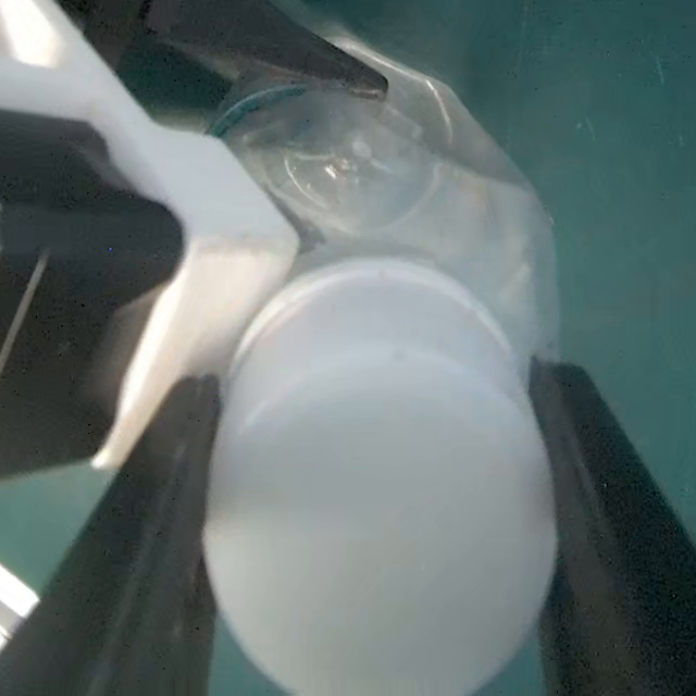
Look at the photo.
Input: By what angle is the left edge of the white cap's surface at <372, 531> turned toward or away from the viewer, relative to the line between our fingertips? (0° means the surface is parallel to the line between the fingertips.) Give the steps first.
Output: Normal (right, down, forward): [-0.03, 0.46, -0.89]
Line between the fingertips: [1.00, 0.01, 0.00]
Result: 2° away
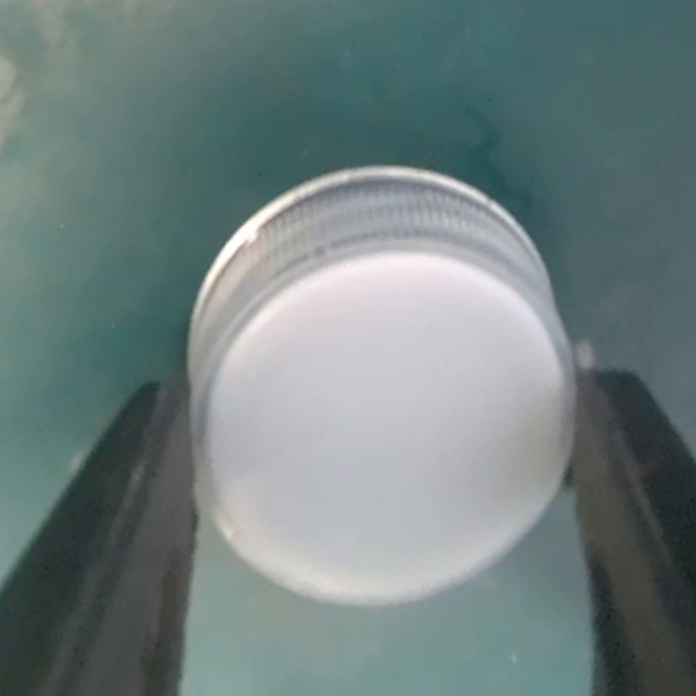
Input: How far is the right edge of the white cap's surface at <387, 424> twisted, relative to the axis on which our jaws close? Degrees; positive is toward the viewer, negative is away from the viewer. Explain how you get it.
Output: Normal (right, down, forward): [0.06, 0.54, -0.84]
Line between the fingertips: [1.00, 0.01, -0.01]
Result: -4
